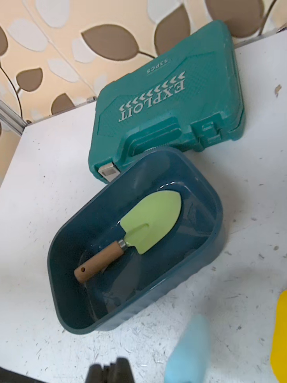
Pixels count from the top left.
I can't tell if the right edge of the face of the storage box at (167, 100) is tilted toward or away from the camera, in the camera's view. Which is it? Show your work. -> Normal (right, down, forward): [-0.49, -0.46, -0.74]
Result: toward
